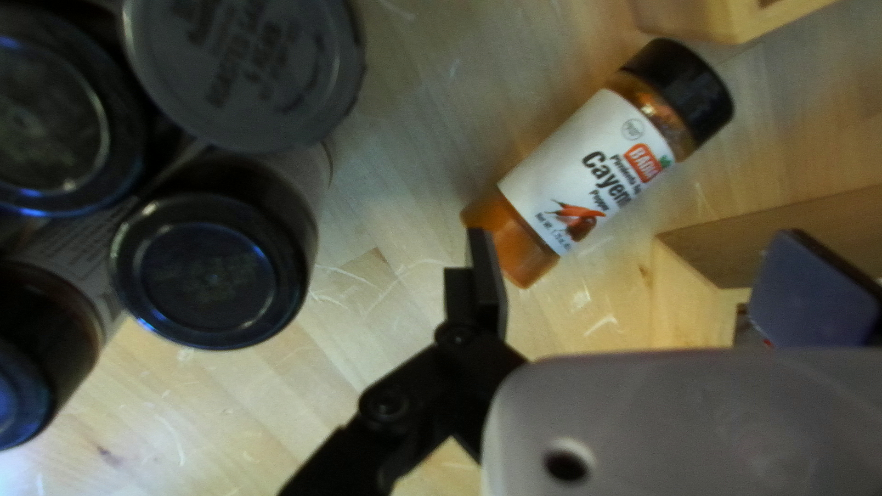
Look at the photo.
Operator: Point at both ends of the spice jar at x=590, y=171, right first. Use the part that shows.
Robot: x=710, y=68 and x=489, y=256
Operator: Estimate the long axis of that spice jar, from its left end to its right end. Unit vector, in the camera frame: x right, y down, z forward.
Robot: x=0.73, y=-0.65, z=-0.20
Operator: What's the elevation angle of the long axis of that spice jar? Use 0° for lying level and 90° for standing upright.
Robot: 0 degrees
